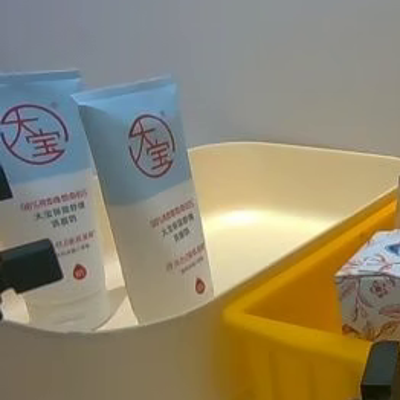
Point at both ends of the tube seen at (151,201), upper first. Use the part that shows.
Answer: (120,81) and (181,314)
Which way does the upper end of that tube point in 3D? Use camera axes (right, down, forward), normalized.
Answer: (-0.19, -0.96, -0.21)
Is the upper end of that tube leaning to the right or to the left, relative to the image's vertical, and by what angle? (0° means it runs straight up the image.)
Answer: 15° to the left
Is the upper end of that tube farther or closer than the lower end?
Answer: closer
